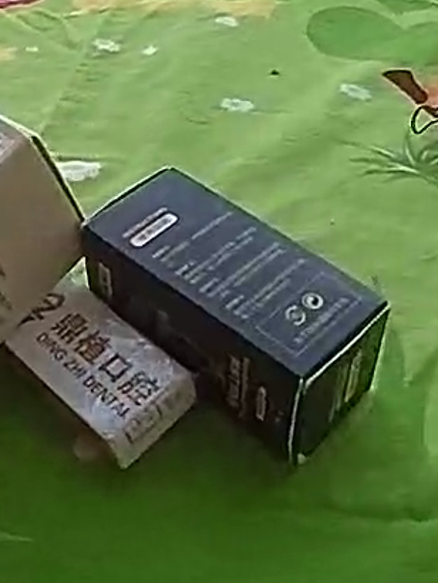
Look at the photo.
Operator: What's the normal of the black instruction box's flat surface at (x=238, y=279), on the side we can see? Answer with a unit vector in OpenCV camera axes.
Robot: (0.02, -0.68, -0.73)
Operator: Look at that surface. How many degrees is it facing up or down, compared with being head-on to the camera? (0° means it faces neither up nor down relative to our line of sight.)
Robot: up by 44°
